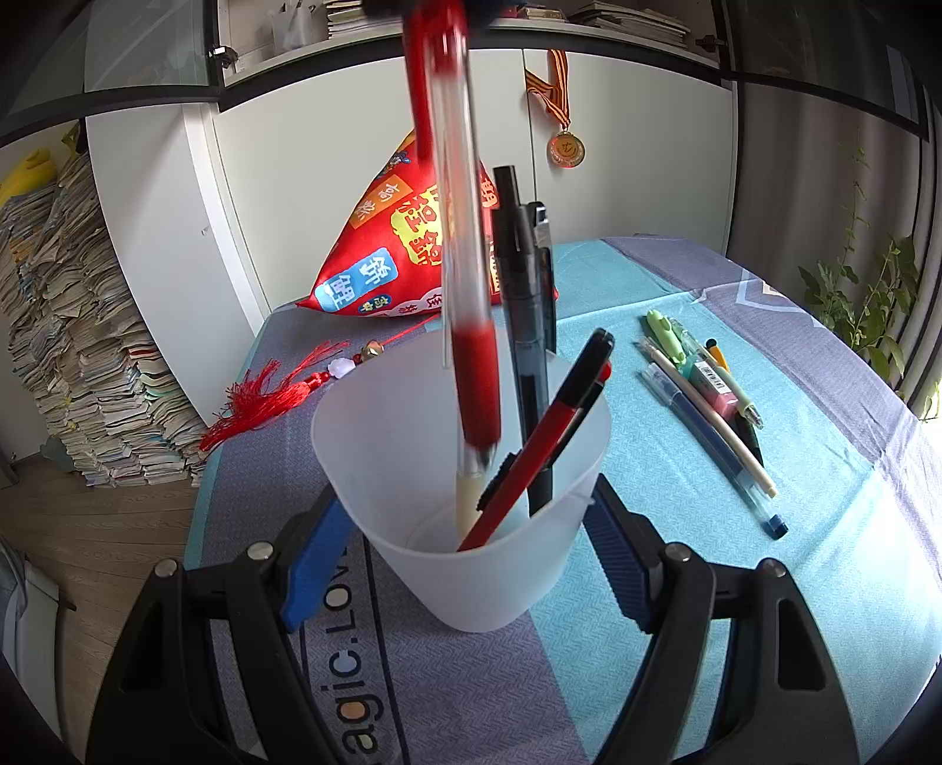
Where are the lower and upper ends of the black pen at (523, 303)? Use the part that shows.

(538, 441) and (501, 166)

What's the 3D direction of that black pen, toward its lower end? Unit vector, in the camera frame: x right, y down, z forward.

x=0.18, y=0.86, z=0.47

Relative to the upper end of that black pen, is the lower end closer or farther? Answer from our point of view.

farther

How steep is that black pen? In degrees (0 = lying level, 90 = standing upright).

78 degrees

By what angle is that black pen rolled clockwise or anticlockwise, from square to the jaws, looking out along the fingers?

11 degrees anticlockwise

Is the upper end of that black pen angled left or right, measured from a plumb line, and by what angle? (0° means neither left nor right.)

6 degrees left

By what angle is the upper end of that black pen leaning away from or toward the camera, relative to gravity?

11 degrees away

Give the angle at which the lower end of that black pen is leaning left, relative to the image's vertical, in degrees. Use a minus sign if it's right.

-8

